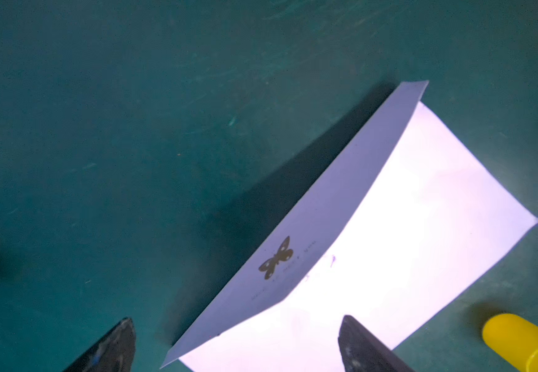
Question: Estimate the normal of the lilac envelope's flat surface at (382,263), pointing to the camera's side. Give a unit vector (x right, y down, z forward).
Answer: (0.05, 0.14, -0.99)

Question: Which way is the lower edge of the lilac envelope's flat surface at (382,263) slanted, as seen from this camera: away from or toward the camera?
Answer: away

